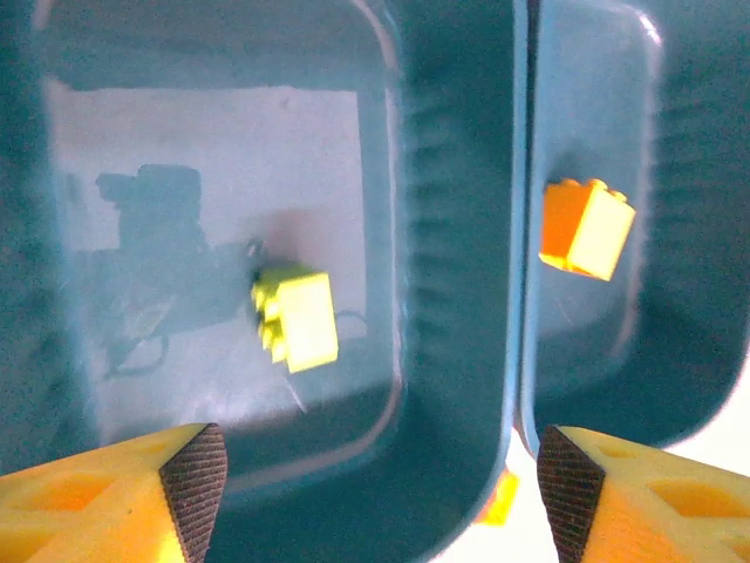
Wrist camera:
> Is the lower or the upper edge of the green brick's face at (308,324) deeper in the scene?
Lower
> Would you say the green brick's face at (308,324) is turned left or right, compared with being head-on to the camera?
Right
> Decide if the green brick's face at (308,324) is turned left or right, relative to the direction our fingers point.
Right
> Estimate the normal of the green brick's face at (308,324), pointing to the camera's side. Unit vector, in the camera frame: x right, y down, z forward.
[0.40, 0.14, -0.91]
